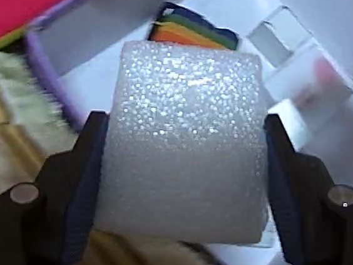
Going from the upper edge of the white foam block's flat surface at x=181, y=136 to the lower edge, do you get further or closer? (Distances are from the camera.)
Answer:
closer
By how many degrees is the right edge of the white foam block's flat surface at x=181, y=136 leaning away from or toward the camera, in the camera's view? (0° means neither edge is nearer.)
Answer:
away by 2 degrees
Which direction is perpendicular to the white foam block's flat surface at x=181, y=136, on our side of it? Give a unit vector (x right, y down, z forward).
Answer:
(0.03, -0.31, -0.95)
